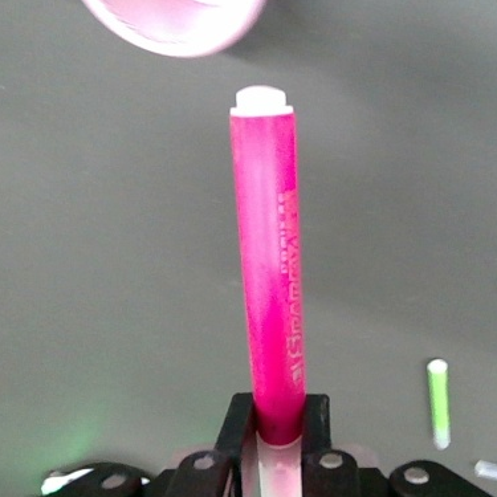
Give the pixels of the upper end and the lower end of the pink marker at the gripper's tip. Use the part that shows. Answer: (257, 86) and (284, 445)
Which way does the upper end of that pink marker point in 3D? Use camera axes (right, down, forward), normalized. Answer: (-0.08, -0.92, -0.37)
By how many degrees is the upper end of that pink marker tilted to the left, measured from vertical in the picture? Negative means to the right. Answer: 4
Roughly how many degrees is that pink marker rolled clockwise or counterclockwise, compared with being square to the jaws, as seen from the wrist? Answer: 1° CCW
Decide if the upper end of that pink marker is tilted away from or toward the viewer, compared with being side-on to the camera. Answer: toward
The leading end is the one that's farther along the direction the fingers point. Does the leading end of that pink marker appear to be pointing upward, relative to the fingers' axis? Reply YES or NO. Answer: NO
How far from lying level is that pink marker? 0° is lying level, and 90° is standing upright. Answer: 13°
